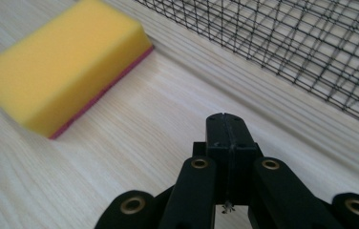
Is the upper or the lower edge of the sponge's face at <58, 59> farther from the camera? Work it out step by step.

Normal (right, down, forward): (-0.16, -0.42, -0.89)
Result: upper

